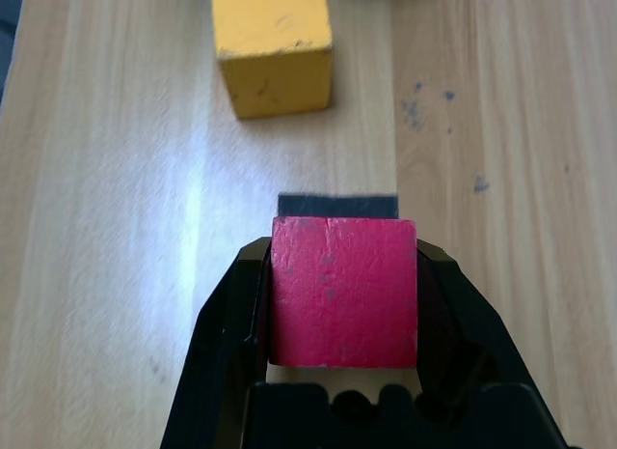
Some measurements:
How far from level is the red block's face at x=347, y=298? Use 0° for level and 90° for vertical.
7°
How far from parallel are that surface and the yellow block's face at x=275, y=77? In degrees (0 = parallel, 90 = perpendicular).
76°
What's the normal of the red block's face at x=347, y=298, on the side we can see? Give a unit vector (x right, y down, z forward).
[0.03, -0.14, -0.99]
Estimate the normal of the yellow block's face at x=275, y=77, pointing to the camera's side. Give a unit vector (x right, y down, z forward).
[0.14, 0.92, -0.36]
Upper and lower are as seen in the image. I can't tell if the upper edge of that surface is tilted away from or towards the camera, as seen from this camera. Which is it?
towards the camera
